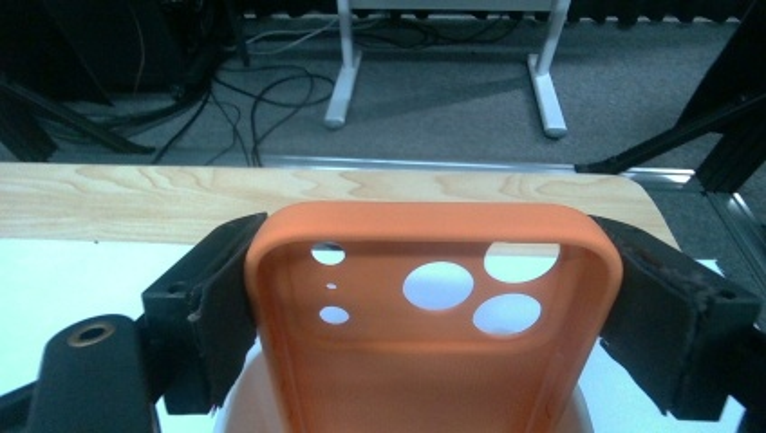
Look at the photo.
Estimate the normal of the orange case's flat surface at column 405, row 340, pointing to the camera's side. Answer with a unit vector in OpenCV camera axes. (0.00, 0.42, -0.91)
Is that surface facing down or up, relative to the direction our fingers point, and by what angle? down by 7°
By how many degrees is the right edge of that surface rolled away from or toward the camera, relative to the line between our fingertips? 0°
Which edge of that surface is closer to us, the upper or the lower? the upper edge
